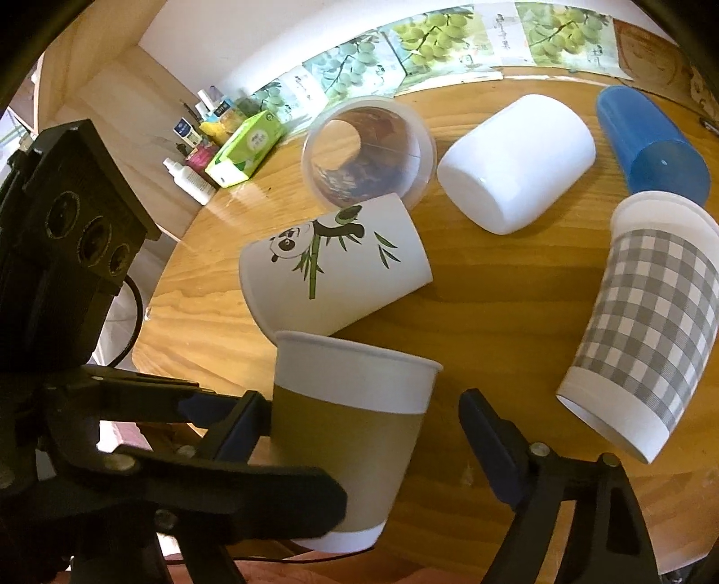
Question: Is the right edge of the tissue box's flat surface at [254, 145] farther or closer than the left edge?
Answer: Farther.

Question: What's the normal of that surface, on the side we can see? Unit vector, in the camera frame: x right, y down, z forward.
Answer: x=0.79, y=0.14, z=-0.59

